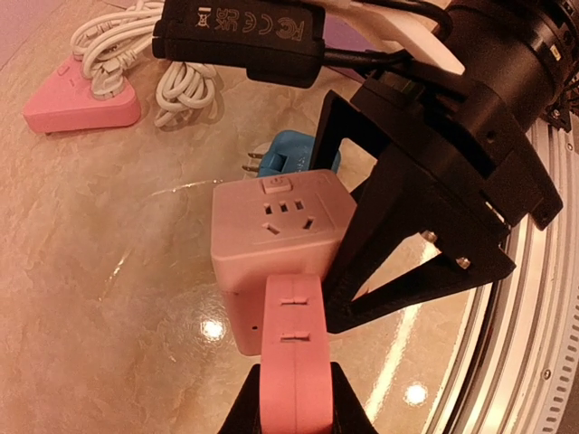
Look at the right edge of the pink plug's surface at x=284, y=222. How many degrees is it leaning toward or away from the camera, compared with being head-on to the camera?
Toward by 8 deg
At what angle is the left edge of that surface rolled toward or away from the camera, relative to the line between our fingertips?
Away by 3 deg
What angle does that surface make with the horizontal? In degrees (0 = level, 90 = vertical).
36 deg
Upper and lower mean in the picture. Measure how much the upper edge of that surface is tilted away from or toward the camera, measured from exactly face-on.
Away by 53 deg
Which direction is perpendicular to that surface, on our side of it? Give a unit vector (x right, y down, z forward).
(-0.08, -0.80, -0.59)
